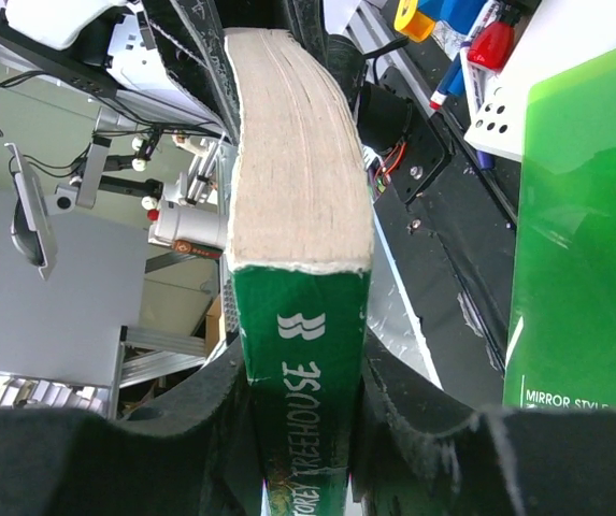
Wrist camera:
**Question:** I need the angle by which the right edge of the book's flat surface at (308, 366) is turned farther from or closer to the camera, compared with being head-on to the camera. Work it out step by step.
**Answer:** Normal (right, down, forward): x=-0.01, y=0.63, z=-0.78
Result: closer to the camera by 1 degree

